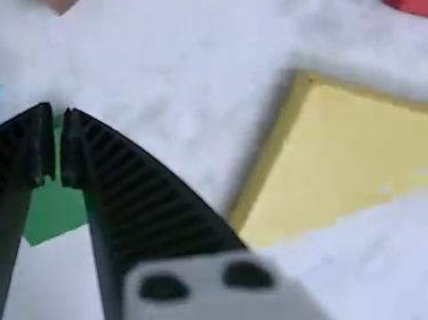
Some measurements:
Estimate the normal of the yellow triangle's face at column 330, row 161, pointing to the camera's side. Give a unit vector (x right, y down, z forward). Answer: (0.23, 0.53, -0.82)
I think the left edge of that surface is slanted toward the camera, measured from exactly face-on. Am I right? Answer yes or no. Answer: yes
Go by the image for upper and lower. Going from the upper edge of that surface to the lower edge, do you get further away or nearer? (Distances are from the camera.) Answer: further away
